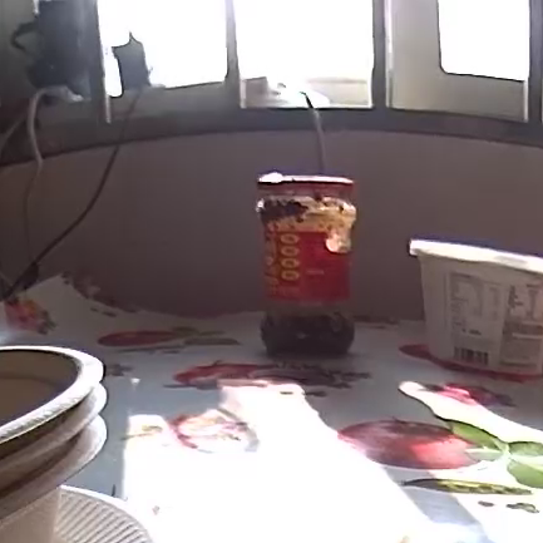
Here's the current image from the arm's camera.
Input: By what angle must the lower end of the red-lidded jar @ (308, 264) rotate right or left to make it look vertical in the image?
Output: Turn it 1 degree right
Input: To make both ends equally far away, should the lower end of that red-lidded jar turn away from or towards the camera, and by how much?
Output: Turn it 6 degrees towards the camera
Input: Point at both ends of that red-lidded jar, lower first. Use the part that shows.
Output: (306, 356) and (309, 174)
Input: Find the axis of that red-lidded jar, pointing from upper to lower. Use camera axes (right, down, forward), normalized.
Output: x=-0.01, y=0.99, z=0.11
